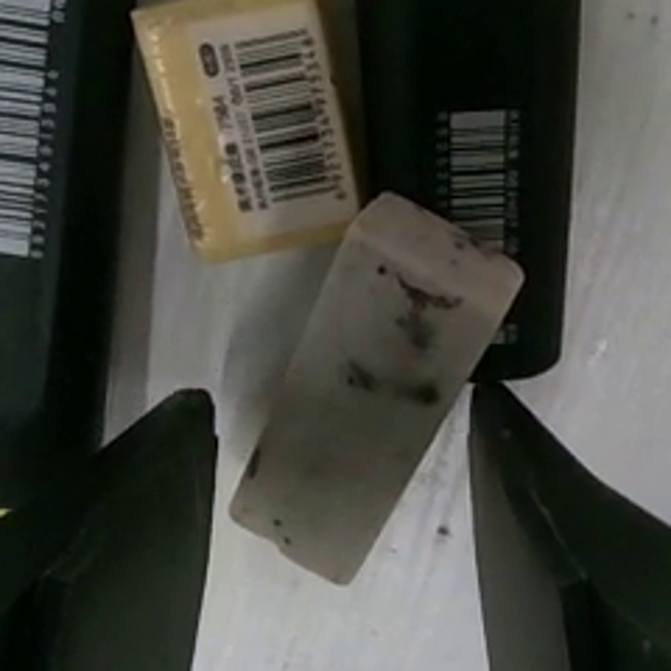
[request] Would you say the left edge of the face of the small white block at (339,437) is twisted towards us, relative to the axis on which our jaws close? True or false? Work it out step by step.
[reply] Normal (right, down, forward): x=-0.27, y=0.47, z=-0.84
Line between the fingertips: x=1.00, y=-0.01, z=-0.05
Result: False
